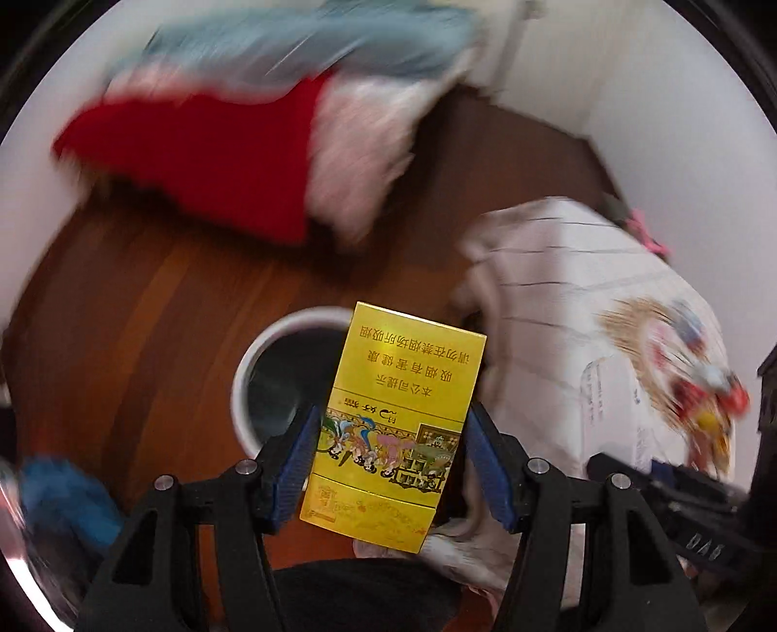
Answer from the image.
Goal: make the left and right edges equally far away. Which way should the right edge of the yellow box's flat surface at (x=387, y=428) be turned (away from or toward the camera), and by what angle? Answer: Turn it 8° away from the camera
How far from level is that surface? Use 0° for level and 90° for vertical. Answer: 21°
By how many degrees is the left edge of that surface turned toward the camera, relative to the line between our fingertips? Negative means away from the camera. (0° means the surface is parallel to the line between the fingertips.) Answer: -8
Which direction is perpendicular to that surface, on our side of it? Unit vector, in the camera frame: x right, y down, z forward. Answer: x=-0.14, y=-0.26, z=-0.96
